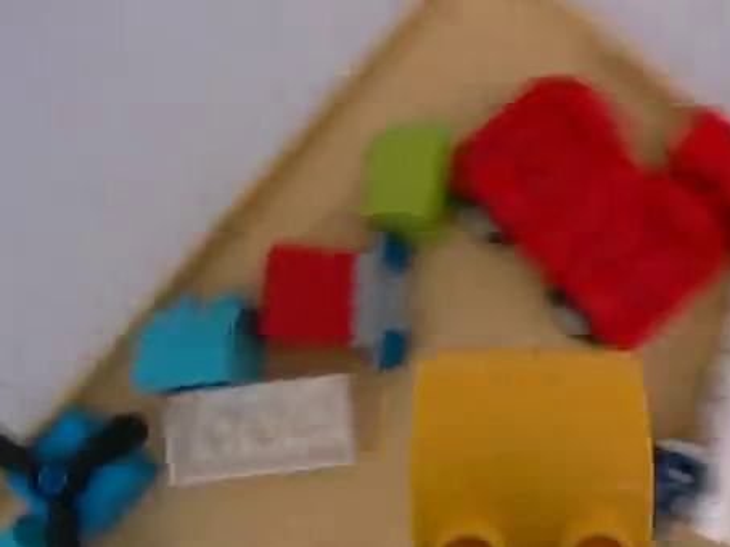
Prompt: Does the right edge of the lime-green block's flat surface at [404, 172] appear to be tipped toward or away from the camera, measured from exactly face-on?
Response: Toward

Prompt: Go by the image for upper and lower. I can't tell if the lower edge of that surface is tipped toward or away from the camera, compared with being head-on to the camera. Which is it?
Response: Toward

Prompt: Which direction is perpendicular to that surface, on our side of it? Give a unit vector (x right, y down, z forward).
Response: [-0.36, -0.28, -0.89]

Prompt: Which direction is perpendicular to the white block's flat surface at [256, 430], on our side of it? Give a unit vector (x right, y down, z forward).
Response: [-0.22, -0.18, -0.96]

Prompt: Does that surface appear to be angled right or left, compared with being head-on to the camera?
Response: Left

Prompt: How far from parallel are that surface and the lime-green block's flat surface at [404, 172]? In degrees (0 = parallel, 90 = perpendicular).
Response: 11 degrees

